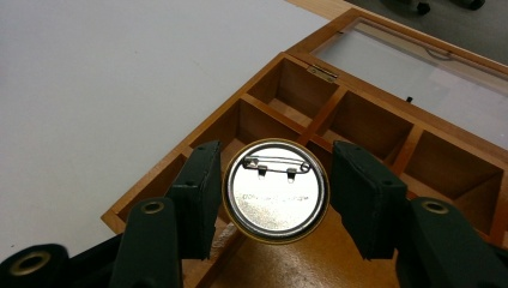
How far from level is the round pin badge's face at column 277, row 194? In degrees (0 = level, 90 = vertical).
8 degrees
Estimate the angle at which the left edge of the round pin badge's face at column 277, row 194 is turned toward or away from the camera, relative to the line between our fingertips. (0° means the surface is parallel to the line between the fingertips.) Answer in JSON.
{"direction": "away", "degrees": 1}
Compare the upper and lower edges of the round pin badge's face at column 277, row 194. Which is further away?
the upper edge
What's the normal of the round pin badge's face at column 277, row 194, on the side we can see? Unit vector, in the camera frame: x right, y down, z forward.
x=-0.01, y=-0.42, z=-0.91
